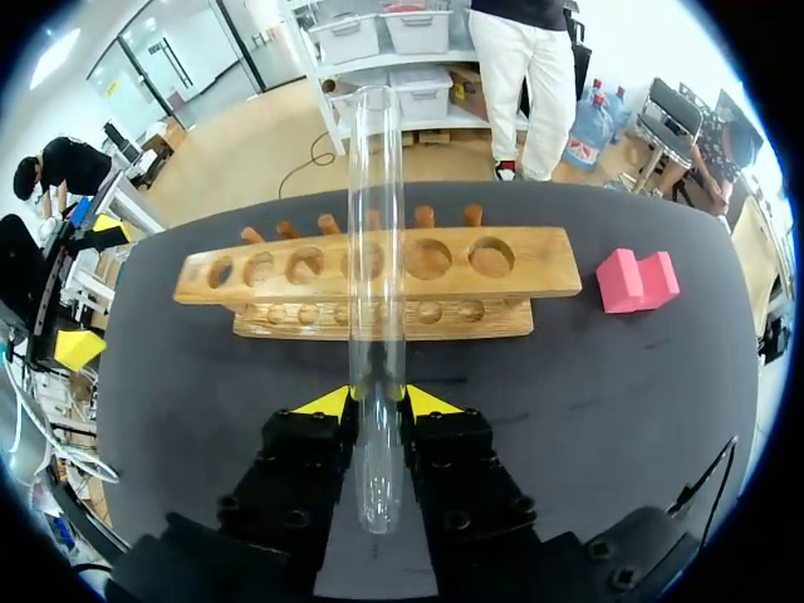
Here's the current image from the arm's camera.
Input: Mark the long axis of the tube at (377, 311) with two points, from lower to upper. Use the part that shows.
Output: (383, 533) and (376, 87)
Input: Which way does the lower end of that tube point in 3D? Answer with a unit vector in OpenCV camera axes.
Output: (0.02, 1.00, -0.02)
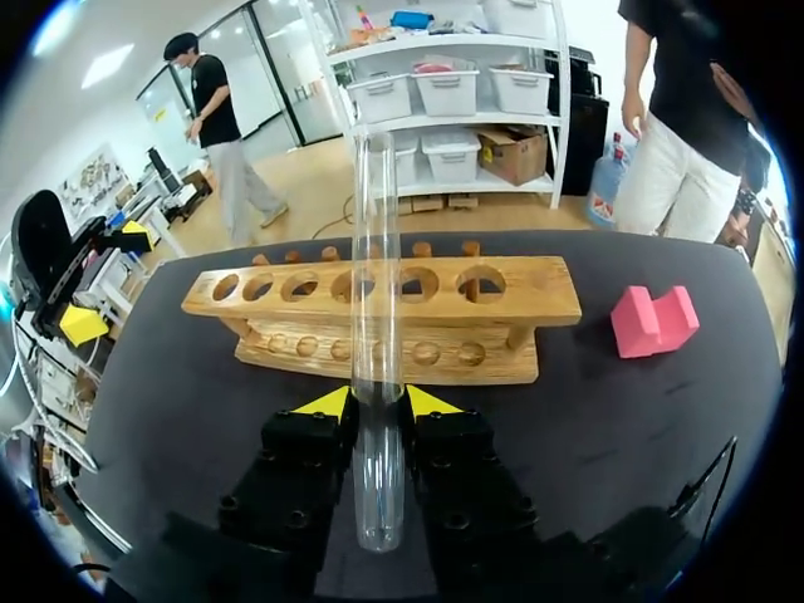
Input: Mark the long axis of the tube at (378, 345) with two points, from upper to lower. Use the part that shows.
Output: (377, 133) and (382, 552)
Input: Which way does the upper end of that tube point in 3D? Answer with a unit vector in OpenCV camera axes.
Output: (-0.03, -0.98, 0.19)
